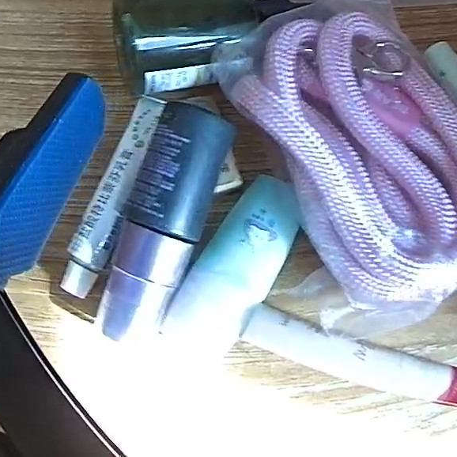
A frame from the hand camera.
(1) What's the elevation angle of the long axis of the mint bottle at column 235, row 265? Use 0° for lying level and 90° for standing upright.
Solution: 2°
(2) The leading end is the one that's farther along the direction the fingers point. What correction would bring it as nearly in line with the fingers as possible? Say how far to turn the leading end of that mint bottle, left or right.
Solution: turn it 27° left
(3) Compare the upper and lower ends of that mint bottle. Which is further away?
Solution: upper
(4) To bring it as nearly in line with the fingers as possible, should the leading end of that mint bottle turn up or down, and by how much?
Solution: turn it 21° down
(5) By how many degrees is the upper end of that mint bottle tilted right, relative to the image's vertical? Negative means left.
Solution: 32
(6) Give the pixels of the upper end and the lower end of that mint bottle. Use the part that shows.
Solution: column 285, row 182 and column 183, row 345
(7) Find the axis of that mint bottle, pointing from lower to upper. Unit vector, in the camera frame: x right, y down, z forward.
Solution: x=0.51, y=-0.83, z=0.24
